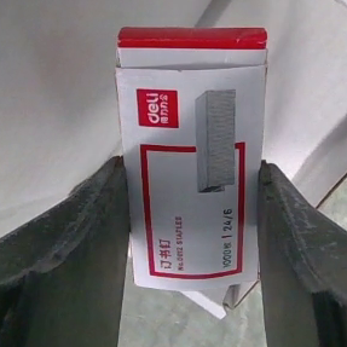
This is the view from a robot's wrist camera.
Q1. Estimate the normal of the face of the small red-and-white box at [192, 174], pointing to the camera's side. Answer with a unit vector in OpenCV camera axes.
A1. x=-0.02, y=0.49, z=-0.87

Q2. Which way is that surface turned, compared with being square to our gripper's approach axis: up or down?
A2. Up.

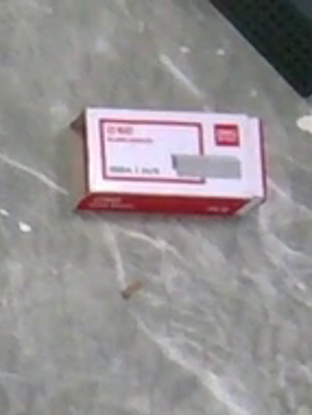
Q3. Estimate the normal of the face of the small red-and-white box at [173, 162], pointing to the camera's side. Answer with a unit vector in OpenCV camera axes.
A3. x=0.50, y=-0.37, z=-0.79

